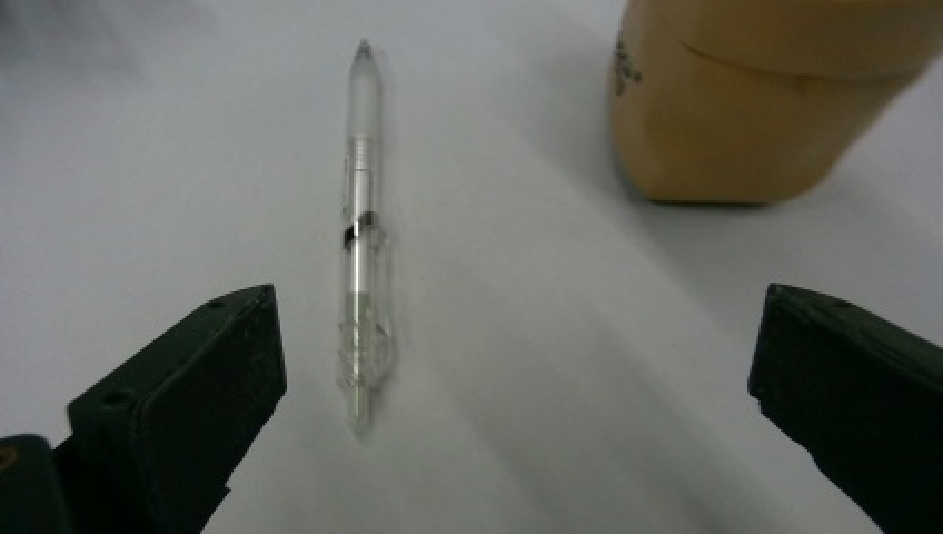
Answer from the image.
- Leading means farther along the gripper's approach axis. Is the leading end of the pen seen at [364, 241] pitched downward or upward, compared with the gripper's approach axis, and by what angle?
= 46 degrees up
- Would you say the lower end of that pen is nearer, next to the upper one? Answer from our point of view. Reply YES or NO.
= YES
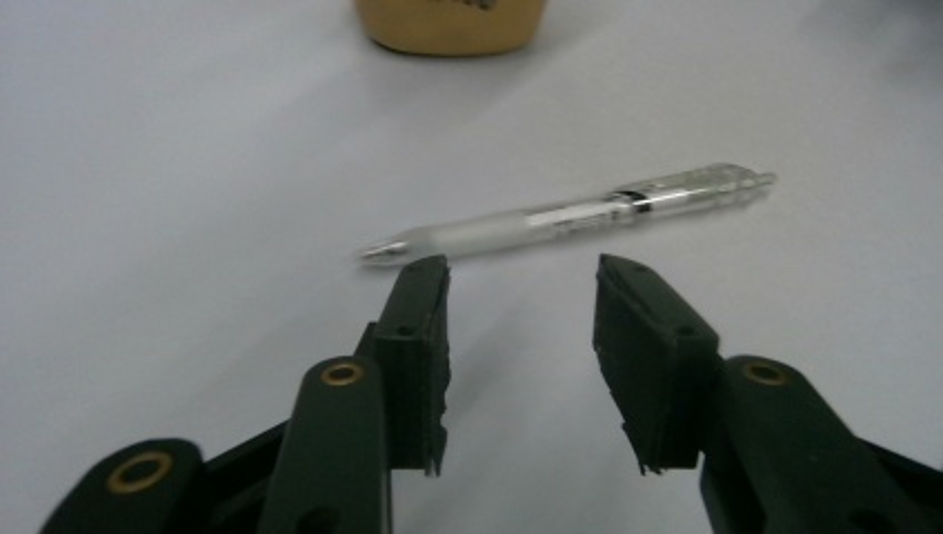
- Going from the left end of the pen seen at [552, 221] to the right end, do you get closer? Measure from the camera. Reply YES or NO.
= NO
